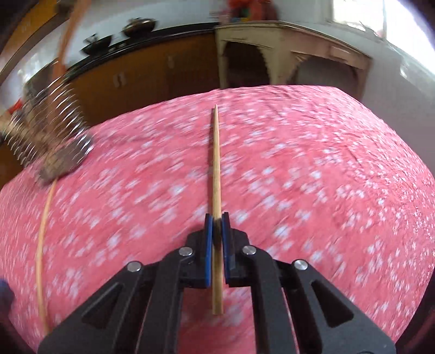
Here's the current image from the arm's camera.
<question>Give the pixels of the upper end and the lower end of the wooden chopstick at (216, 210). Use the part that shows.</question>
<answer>(216, 104) and (217, 314)</answer>
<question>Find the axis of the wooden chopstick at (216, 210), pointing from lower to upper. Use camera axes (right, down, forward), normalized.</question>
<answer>x=-0.01, y=-0.77, z=0.63</answer>
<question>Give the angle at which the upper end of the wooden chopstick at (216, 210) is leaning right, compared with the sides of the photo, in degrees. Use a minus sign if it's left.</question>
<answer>0</answer>
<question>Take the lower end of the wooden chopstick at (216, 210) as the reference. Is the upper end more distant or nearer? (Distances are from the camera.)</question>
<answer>more distant</answer>
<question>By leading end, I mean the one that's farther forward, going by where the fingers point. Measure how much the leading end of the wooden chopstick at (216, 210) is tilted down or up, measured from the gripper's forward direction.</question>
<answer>36 degrees up</answer>
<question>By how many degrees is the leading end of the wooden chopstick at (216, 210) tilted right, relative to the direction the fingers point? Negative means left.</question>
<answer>0</answer>
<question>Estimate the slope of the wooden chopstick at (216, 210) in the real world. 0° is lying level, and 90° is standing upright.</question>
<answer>1 degree</answer>
